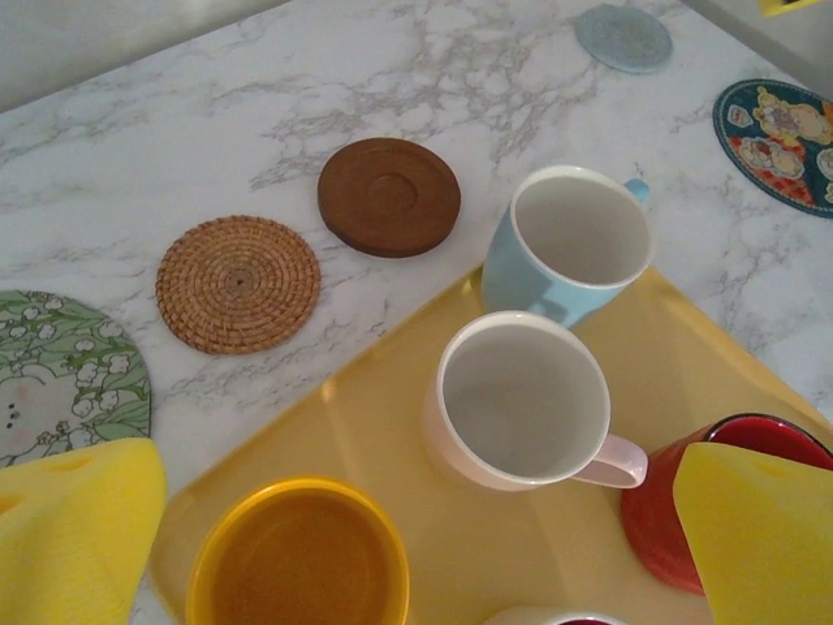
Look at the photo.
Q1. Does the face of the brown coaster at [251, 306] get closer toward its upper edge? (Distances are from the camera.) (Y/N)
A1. N

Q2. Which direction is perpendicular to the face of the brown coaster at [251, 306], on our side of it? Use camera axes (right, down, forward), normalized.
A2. [0.15, -0.45, -0.88]

